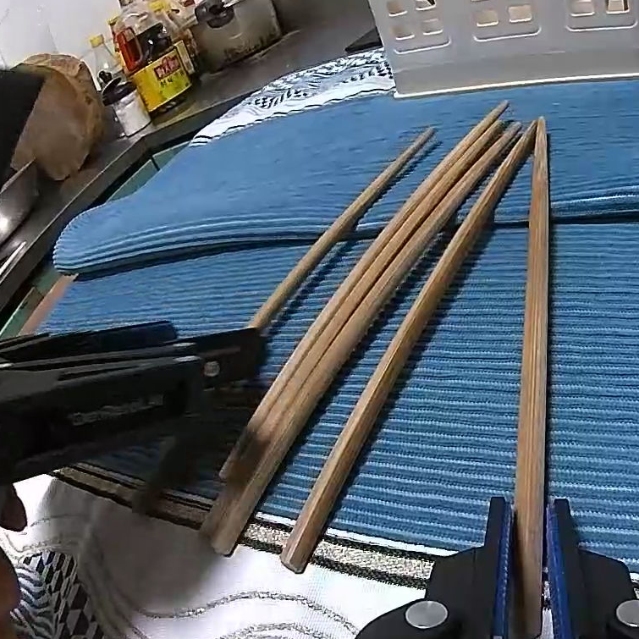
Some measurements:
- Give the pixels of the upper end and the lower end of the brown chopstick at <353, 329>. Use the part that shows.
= <517, 125> and <214, 549>
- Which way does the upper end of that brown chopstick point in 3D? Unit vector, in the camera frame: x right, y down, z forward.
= x=0.56, y=-0.73, z=0.39
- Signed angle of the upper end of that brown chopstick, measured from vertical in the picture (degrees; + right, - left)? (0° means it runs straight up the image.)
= 36
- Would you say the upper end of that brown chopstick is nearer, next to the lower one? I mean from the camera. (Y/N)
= N
